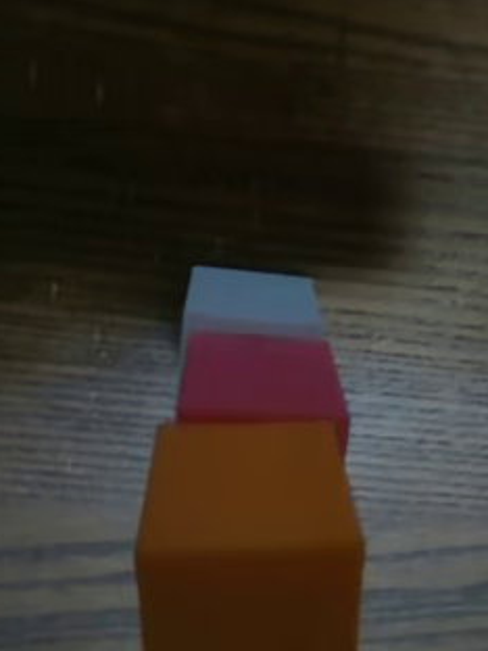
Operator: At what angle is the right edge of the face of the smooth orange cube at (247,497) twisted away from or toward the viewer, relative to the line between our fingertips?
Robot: 2 deg away
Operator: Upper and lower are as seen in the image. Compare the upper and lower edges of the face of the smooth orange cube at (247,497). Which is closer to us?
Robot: lower
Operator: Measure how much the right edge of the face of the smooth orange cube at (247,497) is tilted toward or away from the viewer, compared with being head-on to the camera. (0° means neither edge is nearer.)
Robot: 0 deg
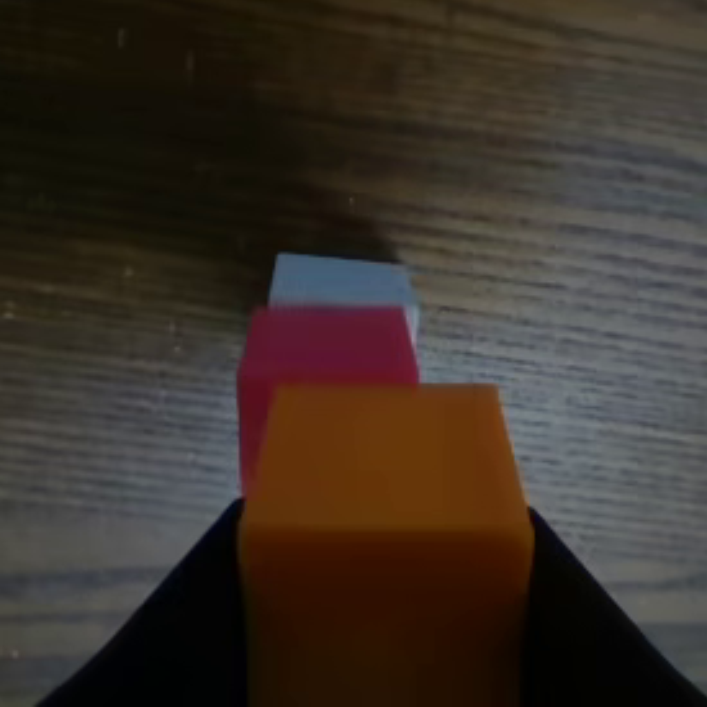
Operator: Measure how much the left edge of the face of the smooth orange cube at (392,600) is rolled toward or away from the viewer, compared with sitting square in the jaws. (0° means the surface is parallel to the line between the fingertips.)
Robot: 5 deg toward
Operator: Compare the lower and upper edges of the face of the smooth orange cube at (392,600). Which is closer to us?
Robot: upper
